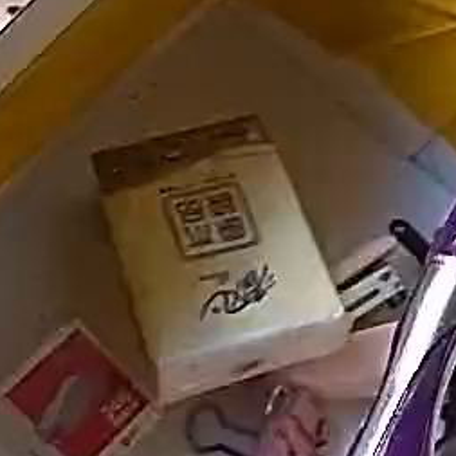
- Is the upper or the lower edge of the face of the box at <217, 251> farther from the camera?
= Upper
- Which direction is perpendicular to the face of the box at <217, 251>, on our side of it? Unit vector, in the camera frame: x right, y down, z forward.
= x=0.03, y=-0.55, z=-0.83
